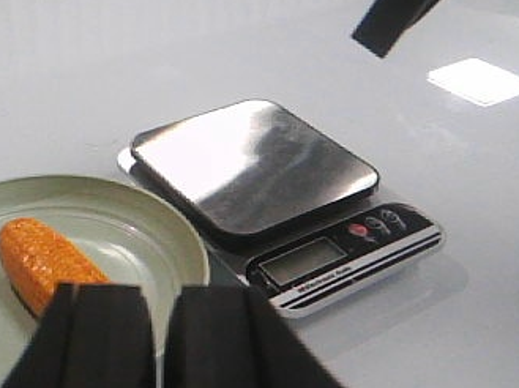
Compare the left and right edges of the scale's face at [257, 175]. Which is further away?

the right edge

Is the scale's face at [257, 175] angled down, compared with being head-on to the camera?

nope

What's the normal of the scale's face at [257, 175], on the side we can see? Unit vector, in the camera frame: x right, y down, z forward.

(0.10, -0.81, -0.58)

